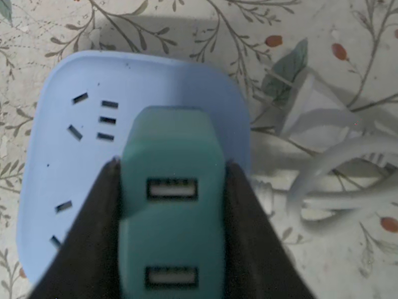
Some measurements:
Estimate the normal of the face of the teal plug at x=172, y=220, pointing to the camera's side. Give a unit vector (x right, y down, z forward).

(0.08, 0.22, -0.97)

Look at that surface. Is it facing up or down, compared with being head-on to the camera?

down

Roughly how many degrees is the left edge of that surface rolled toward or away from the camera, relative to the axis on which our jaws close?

0°

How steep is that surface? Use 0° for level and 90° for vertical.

11°

